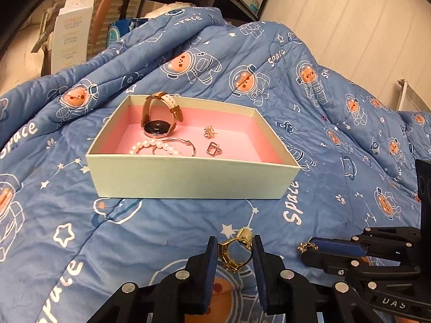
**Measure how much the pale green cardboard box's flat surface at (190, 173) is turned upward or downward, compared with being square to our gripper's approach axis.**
35° down

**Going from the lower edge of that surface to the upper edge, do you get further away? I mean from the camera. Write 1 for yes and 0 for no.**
0

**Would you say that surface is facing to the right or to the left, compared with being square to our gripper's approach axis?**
Right

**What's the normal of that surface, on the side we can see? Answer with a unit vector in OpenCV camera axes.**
[0.16, 0.62, -0.77]

